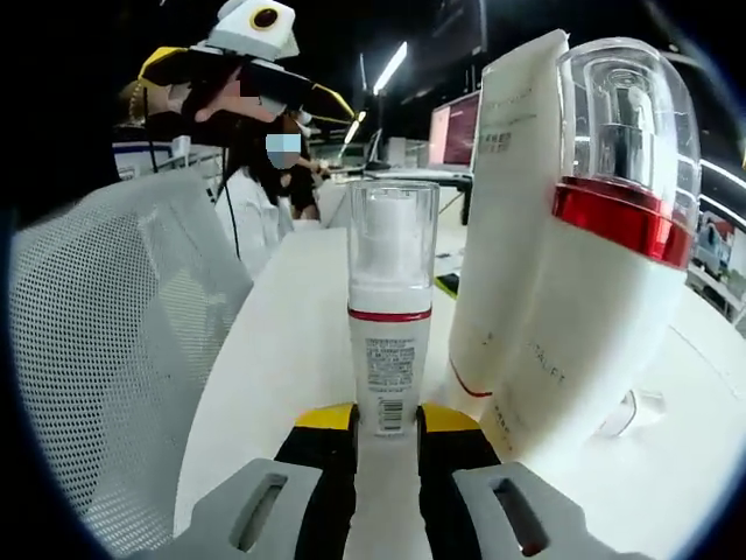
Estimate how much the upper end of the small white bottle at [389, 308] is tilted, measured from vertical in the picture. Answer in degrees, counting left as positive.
-2
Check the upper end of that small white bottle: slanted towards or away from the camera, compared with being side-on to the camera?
towards
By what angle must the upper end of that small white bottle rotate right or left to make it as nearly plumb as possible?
0°
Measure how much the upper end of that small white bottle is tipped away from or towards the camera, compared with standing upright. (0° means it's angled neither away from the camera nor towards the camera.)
away by 5°
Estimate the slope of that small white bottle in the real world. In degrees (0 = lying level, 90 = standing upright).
85°
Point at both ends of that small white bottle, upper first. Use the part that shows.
[394, 180] and [384, 435]
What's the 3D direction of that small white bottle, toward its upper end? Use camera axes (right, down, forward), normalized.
(0.01, -0.94, -0.34)
